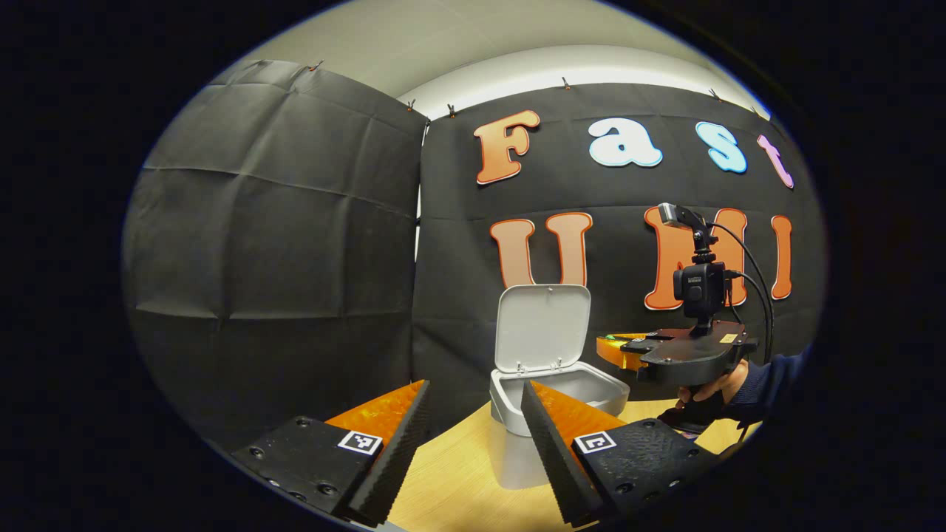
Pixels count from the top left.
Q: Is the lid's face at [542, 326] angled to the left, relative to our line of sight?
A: No.
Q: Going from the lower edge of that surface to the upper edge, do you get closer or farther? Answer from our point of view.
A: Closer.
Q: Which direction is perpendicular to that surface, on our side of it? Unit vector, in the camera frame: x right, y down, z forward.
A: x=0.13, y=0.07, z=-0.99
